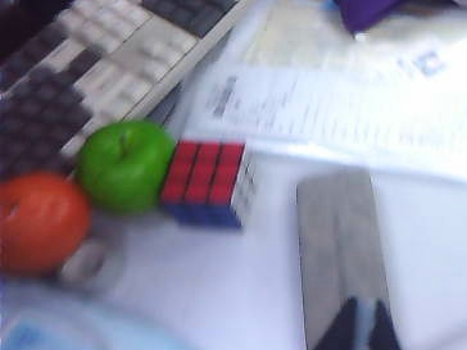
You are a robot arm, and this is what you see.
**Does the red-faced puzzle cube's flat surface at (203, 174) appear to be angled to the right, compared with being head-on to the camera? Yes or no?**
No

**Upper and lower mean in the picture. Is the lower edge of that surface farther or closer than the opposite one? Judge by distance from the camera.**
Closer

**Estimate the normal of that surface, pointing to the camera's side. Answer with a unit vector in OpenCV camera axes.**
(-0.24, -0.44, -0.86)

